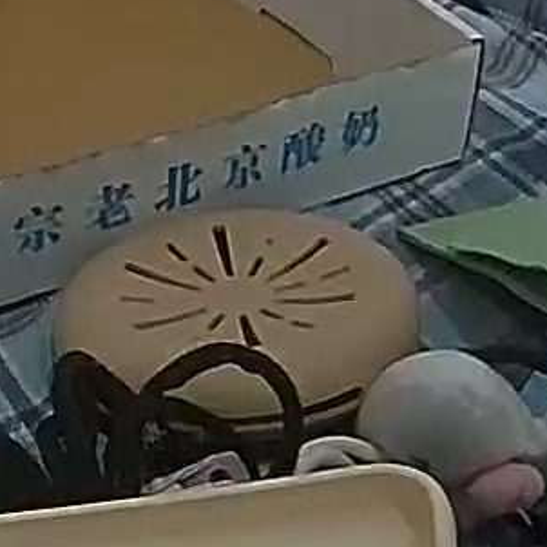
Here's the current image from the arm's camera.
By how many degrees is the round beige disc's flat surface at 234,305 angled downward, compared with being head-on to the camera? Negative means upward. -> -56
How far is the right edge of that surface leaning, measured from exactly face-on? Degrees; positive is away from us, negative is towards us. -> -5
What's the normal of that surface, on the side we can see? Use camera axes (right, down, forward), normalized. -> [-0.03, -0.84, -0.54]
